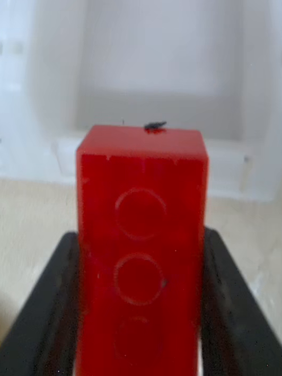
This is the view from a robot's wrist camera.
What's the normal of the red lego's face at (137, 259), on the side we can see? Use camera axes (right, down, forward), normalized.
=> x=-0.05, y=0.43, z=-0.90
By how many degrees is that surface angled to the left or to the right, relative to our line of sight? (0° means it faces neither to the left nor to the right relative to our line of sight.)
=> 4 deg left
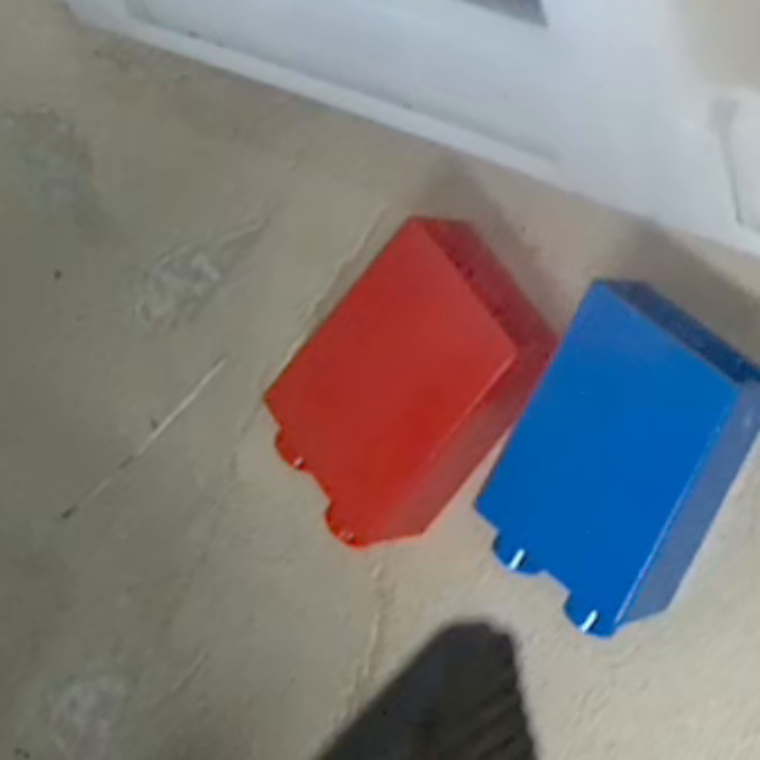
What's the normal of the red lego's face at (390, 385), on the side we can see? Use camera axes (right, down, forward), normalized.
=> x=-0.61, y=-0.01, z=-0.80
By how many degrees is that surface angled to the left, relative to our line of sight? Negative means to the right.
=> 37
